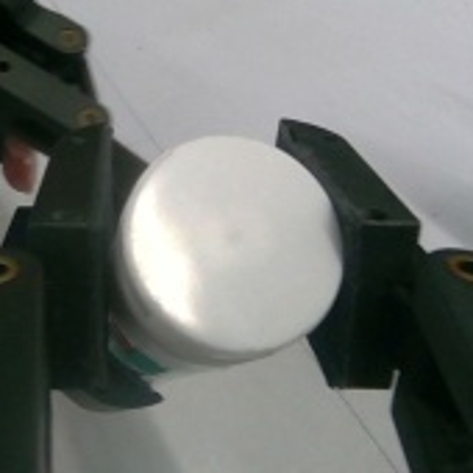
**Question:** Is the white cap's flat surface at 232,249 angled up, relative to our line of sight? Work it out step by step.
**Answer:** Normal (right, down, forward): x=0.23, y=-0.34, z=-0.91
Result: Yes.

